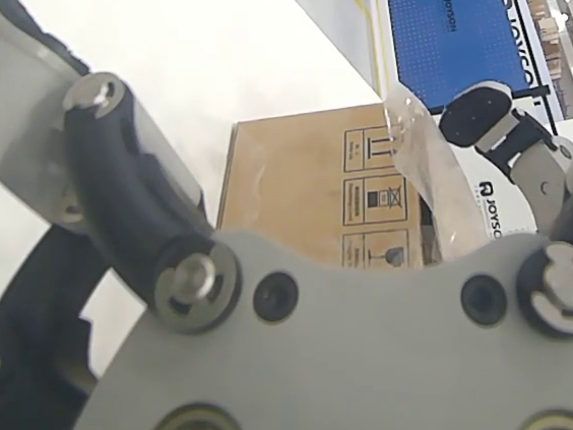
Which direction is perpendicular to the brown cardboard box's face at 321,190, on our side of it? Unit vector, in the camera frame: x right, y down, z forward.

[-0.39, -0.12, -0.91]

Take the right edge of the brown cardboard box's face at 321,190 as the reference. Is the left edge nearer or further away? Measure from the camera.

further away

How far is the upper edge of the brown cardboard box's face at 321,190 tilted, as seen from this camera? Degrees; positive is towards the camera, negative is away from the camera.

-9

